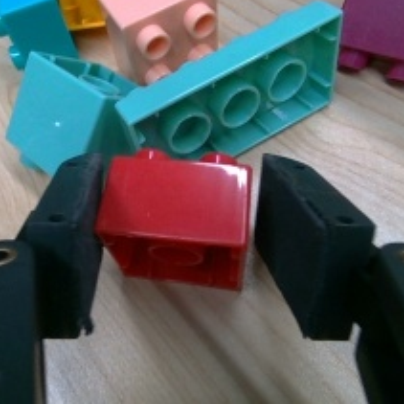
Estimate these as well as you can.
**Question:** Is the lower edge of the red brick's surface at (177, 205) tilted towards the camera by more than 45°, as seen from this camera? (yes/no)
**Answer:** No.

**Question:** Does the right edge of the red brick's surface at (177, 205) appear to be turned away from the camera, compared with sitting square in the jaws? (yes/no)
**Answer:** No.

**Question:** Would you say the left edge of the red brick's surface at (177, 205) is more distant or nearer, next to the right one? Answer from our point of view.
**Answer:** More distant.

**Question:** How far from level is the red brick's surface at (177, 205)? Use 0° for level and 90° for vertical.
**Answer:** 3°.

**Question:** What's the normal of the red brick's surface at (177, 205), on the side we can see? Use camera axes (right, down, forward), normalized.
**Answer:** [-0.08, -0.42, -0.91]

